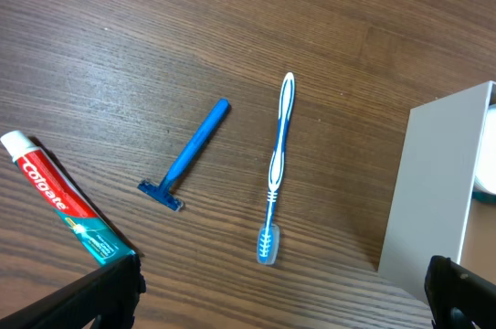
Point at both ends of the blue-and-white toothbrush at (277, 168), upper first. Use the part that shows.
(290, 72) and (263, 264)
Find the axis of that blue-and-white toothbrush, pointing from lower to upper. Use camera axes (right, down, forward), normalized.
(0.15, -0.98, 0.16)
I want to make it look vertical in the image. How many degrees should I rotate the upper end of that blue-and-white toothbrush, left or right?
turn it 8 degrees left
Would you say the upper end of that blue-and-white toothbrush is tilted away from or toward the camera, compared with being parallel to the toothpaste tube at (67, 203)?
away
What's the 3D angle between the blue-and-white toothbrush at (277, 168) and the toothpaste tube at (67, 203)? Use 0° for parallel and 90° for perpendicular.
46 degrees
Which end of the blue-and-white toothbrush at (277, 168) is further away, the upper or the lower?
upper
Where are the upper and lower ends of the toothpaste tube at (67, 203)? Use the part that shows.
(7, 133) and (119, 264)
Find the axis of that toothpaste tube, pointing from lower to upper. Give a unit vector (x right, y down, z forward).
(-0.57, -0.82, -0.11)
